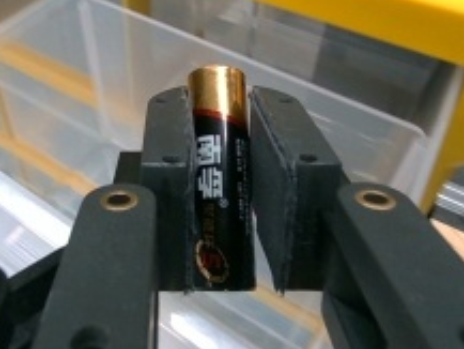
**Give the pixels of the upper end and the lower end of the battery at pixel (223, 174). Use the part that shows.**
(218, 66) and (227, 290)

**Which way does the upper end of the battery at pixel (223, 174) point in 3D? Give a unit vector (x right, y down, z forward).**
x=-0.04, y=-0.98, z=0.22

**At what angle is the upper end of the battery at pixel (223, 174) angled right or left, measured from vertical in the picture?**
2 degrees left

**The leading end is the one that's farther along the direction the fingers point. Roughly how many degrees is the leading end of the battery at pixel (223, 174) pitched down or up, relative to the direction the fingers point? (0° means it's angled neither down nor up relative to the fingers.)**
50 degrees up

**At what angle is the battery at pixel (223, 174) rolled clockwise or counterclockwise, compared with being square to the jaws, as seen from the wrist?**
1 degree counterclockwise

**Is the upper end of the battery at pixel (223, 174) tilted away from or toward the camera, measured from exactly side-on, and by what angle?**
13 degrees away from the camera

